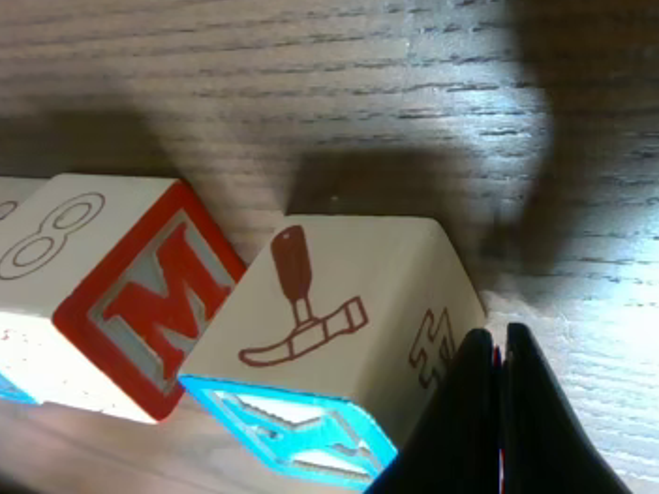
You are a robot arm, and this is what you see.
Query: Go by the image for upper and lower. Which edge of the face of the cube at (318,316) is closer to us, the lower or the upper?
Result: Lower
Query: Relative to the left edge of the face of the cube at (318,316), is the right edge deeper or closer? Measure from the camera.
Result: Closer
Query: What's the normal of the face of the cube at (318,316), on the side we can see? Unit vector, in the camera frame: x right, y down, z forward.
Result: (-0.35, -0.64, -0.68)
